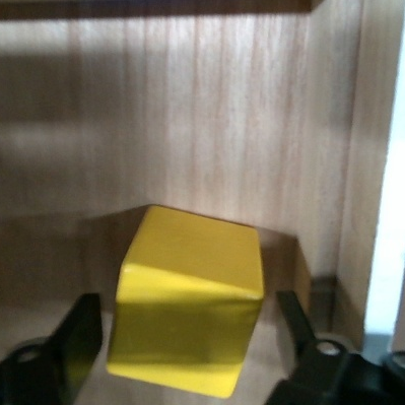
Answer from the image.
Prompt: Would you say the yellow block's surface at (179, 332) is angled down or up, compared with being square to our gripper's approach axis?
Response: down

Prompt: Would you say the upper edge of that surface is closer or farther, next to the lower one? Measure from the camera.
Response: closer

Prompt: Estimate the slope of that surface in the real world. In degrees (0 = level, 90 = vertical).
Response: 4 degrees

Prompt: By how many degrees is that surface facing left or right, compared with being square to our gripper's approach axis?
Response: 3 degrees left

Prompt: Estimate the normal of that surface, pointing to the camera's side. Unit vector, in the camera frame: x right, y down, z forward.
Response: [-0.07, 0.39, -0.92]

